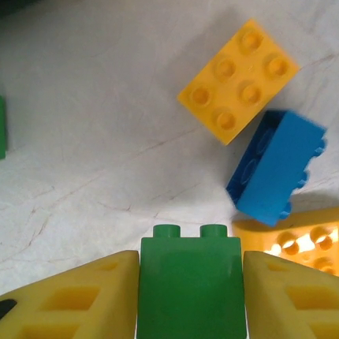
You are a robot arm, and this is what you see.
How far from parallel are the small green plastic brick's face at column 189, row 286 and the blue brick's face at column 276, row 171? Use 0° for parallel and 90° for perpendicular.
29°.
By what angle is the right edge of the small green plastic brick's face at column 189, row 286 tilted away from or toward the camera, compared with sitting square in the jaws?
Away by 2°.
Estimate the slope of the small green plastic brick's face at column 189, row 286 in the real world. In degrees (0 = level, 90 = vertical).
29°.
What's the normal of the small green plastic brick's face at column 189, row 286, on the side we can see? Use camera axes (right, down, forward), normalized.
x=-0.03, y=-0.31, z=-0.95
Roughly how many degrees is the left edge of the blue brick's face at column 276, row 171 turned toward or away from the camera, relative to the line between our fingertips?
Toward by 1°.
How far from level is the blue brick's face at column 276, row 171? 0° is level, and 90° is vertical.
0°.
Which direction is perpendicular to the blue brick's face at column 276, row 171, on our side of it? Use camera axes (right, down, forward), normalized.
x=-0.04, y=0.20, z=-0.98
